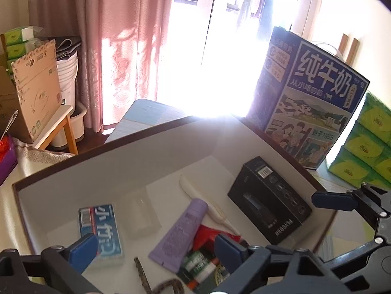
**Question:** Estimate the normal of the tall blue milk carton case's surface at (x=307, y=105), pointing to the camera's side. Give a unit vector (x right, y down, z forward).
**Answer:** [0.11, 0.66, -0.74]

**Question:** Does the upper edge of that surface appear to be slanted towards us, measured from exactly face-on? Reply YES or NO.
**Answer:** YES

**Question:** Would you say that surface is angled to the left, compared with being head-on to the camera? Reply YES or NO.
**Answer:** NO

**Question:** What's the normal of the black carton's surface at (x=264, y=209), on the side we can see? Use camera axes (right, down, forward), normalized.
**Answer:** [-0.72, 0.28, -0.63]

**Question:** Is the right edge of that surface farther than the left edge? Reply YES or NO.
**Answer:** NO

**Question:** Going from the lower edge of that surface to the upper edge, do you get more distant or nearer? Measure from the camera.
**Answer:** Nearer

